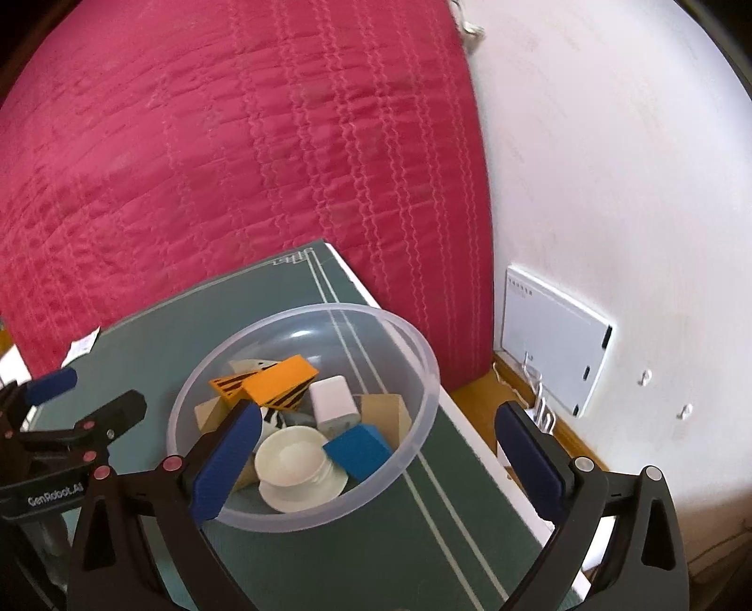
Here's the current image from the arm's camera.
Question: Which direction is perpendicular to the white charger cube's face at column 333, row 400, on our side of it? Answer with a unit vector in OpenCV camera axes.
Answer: [-0.06, -0.88, -0.47]

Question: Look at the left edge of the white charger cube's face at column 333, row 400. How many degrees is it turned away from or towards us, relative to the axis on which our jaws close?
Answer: Away by 4°

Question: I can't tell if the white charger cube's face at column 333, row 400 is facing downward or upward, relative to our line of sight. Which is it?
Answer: Up

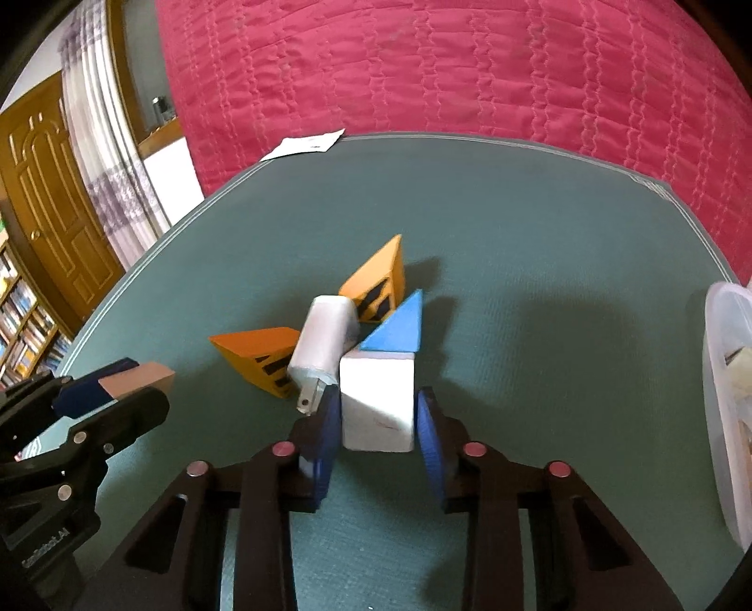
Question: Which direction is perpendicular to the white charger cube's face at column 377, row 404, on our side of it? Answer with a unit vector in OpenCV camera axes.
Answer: [-0.14, -0.05, -0.99]

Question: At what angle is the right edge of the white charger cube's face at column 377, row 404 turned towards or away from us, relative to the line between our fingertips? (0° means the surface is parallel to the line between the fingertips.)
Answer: Towards by 8°

